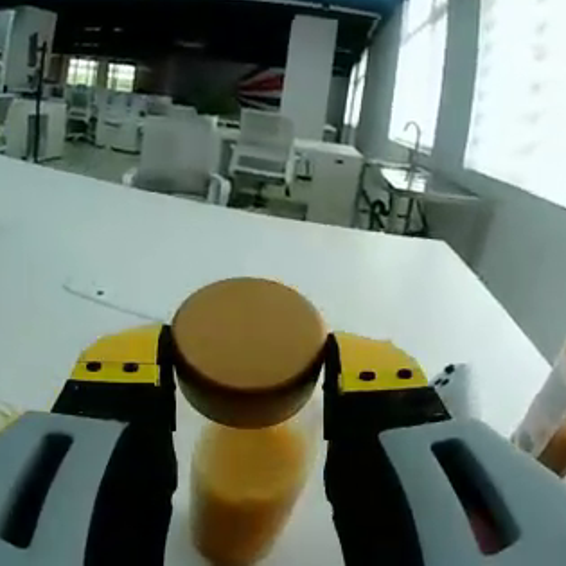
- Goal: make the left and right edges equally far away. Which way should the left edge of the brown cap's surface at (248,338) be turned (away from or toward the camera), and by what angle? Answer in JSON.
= {"turn": "away", "degrees": 2}
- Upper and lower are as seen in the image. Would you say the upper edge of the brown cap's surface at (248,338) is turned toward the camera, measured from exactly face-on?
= no
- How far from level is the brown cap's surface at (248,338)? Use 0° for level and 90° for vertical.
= 26 degrees
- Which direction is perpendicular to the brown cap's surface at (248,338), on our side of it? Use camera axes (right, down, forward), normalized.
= [0.09, -0.61, -0.79]
